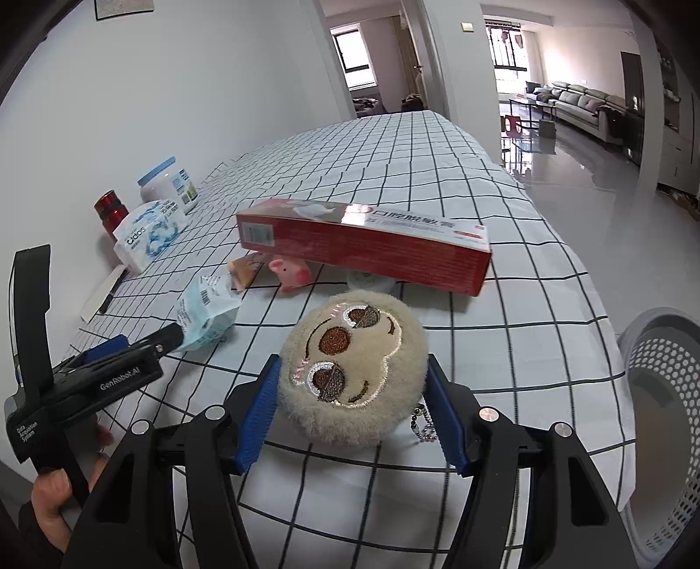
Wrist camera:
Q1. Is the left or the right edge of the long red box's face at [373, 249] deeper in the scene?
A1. The left edge

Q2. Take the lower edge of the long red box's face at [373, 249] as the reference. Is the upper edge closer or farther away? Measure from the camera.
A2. Closer

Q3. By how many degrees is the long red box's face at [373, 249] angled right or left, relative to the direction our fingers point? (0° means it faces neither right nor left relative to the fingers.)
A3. Left by 25°

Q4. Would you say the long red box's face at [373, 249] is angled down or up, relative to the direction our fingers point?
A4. Down

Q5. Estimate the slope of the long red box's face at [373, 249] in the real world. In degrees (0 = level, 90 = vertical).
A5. 71°

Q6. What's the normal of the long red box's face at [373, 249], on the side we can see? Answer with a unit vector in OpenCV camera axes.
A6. x=-0.40, y=0.44, z=-0.80

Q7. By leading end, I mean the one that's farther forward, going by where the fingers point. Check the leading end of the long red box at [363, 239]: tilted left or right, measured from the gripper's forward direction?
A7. Left

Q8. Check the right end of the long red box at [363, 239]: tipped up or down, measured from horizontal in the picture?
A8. Down

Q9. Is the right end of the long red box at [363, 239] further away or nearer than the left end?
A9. Nearer

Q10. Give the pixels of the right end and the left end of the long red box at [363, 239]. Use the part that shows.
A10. [488, 268] and [235, 220]

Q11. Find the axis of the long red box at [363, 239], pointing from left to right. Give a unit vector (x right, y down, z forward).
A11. x=0.91, y=0.23, z=-0.33

